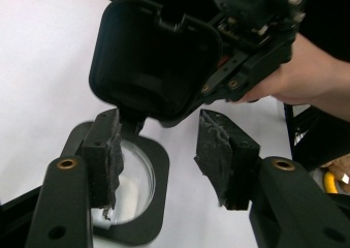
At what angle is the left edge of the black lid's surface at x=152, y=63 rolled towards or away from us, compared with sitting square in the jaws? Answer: Away by 6 degrees
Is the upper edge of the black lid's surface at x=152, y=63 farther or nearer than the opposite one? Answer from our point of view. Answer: Nearer
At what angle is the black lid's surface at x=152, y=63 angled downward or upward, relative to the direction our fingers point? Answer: Down by 18 degrees
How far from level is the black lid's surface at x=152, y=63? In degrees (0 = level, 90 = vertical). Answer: 72 degrees
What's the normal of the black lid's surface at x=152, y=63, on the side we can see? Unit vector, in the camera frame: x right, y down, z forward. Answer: x=0.02, y=0.58, z=-0.81
